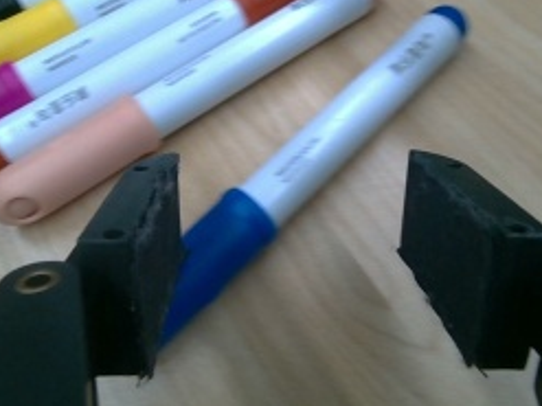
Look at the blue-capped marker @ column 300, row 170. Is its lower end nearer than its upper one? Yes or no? Yes
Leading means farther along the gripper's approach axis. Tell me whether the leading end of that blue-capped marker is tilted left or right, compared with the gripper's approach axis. Right
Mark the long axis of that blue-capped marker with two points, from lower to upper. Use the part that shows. column 147, row 323 and column 458, row 11
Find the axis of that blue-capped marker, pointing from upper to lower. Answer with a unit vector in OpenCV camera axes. x=-0.68, y=0.68, z=-0.28
